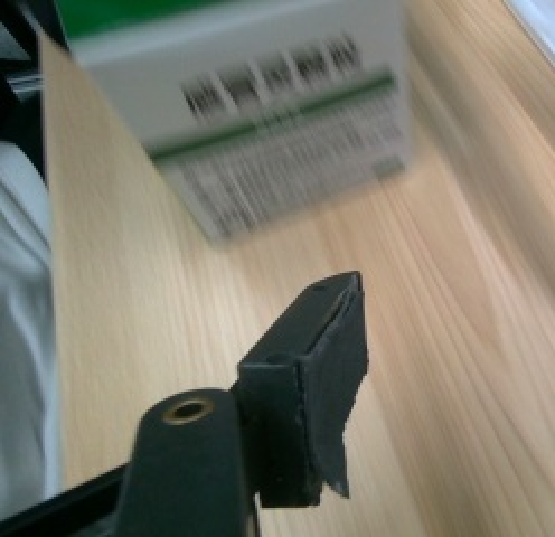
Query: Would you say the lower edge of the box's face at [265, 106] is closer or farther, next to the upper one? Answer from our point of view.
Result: farther
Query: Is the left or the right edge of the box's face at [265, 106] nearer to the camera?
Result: left
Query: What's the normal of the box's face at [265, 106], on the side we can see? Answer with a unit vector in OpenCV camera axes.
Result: [0.28, 0.72, -0.64]
